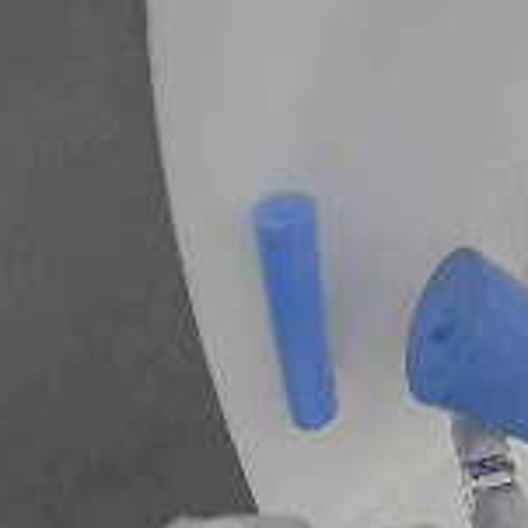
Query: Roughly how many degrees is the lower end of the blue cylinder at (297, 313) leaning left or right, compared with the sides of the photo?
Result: Right by 9°
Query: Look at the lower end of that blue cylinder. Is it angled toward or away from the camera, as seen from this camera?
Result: Away
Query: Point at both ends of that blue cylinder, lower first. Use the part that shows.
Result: (318, 428) and (282, 194)
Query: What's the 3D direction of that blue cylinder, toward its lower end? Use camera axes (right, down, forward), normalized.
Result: (0.20, 0.87, 0.45)
